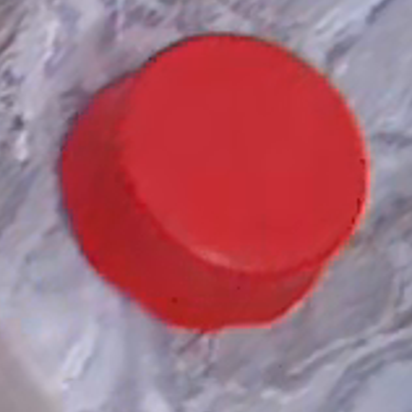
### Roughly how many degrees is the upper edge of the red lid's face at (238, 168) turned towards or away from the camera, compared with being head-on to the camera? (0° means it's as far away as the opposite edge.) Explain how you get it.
Normal (right, down, forward): (0.40, -0.36, -0.84)
Result: Away by 25°.

